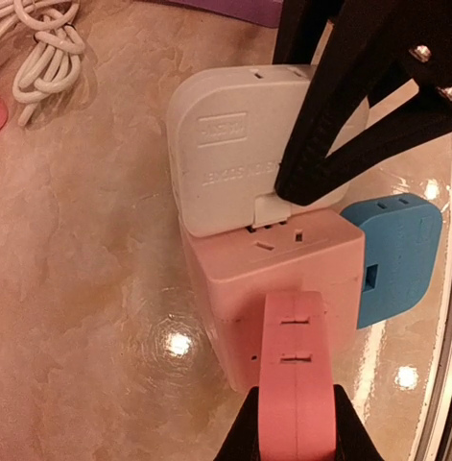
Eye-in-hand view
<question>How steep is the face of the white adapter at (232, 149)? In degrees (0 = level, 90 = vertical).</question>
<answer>60°.</answer>
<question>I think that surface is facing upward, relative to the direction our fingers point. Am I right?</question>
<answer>No.</answer>
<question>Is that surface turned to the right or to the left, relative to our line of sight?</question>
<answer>Right.</answer>
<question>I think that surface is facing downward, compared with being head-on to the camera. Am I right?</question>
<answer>Yes.</answer>
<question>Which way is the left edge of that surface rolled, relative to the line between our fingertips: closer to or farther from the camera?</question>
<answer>Closer.</answer>
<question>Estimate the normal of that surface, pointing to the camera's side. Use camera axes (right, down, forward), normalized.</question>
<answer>x=0.32, y=0.63, z=-0.71</answer>
